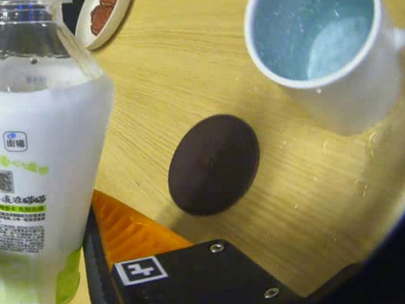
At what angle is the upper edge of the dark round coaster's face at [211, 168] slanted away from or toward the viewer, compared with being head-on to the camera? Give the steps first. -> Normal (right, down, forward): (-0.62, -0.13, -0.77)
Result: 7° away
